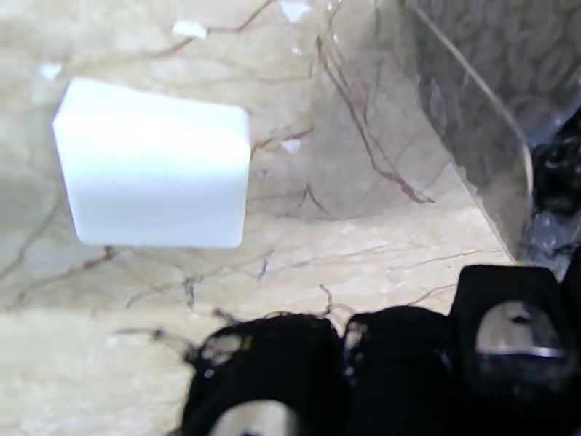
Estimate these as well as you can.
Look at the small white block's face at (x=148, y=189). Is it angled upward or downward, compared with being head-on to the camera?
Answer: Downward.
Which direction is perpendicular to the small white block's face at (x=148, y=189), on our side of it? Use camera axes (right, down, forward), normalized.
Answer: (0.11, 0.64, -0.76)
